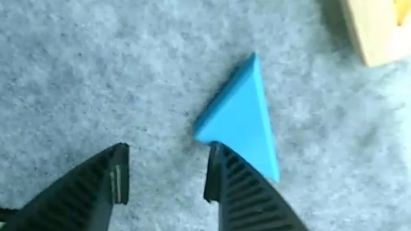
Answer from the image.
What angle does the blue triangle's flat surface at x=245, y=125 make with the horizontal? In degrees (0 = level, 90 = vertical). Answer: 1 deg.
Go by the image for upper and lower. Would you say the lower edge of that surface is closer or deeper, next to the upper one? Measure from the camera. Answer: Deeper.
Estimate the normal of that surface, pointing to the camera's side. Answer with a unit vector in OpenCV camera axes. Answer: x=0.03, y=0.57, z=-0.82
